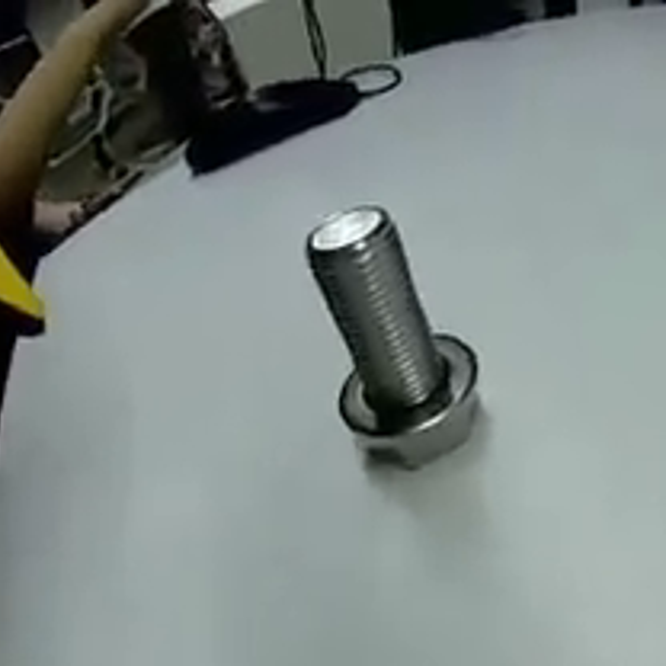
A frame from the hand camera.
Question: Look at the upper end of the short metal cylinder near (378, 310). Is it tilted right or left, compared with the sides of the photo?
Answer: left

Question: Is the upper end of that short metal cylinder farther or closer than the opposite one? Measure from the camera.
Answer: closer

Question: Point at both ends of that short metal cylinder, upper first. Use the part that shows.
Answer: (340, 212) and (418, 409)

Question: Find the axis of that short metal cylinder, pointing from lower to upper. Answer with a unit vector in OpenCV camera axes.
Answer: (-0.37, -0.75, -0.55)

